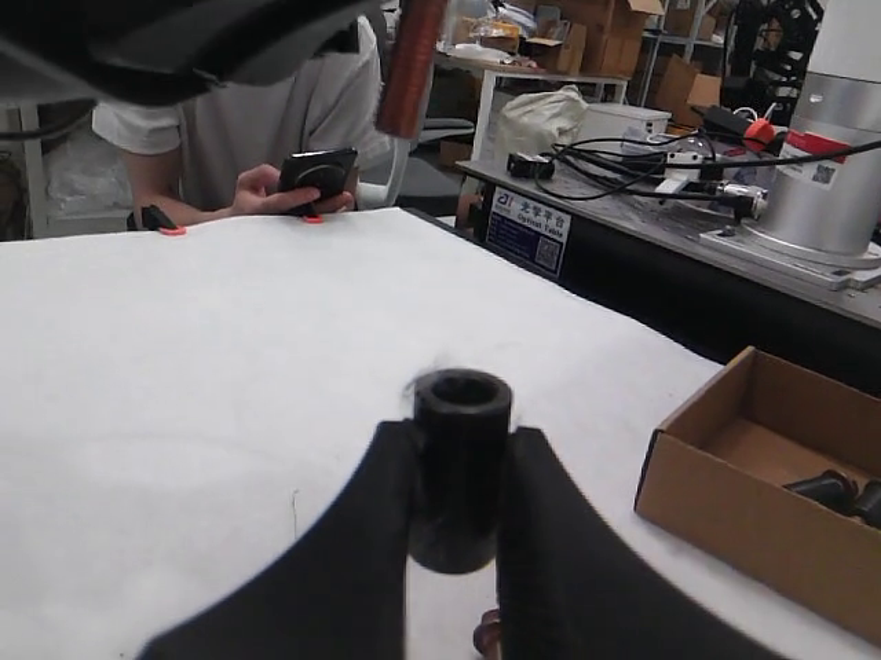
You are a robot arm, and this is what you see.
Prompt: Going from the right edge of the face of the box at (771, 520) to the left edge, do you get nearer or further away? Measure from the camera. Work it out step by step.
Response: Normal (right, down, forward): [-0.62, 0.25, -0.74]
Result: further away

